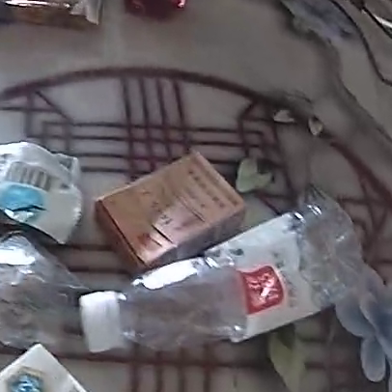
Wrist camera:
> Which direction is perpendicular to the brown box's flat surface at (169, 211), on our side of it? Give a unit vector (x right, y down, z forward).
[0.21, -0.63, -0.74]
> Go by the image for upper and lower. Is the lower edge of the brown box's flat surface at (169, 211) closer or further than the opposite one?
Closer
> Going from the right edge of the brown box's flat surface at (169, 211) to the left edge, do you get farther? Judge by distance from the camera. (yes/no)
No
